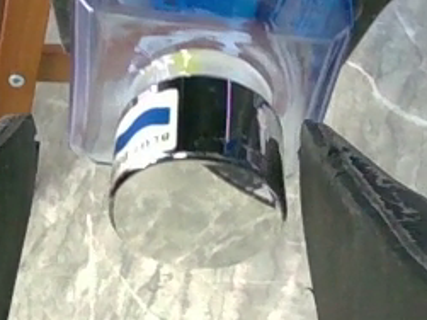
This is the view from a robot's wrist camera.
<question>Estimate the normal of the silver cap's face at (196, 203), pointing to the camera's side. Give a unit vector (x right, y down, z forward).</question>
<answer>x=0.00, y=0.68, z=-0.73</answer>
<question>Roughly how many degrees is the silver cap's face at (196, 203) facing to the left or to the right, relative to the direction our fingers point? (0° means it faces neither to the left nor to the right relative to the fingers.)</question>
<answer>1 degree left</answer>
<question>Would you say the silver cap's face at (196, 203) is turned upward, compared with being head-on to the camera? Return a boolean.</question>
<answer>false</answer>
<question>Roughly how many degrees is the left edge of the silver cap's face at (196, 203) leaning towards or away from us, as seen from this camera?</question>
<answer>2 degrees away</answer>
